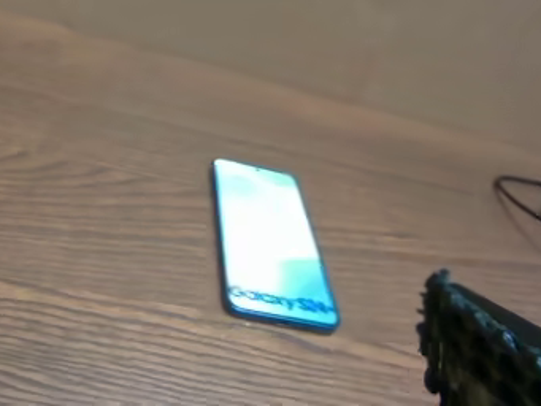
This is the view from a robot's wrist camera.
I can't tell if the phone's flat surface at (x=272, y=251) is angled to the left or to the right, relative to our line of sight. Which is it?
To the right.
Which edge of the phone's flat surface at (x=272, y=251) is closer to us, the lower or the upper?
The lower edge.
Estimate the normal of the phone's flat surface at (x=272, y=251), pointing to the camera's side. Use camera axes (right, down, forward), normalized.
x=0.36, y=-0.74, z=-0.56
